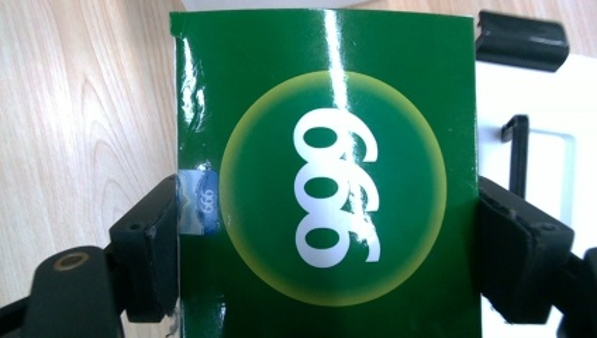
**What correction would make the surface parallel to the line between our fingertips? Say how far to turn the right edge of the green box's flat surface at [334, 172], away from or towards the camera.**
turn it 2 degrees towards the camera

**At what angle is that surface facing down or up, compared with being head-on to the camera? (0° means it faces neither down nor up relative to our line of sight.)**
2 degrees down

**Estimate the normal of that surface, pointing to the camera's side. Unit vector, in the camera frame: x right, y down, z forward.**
[0.04, 0.02, -1.00]

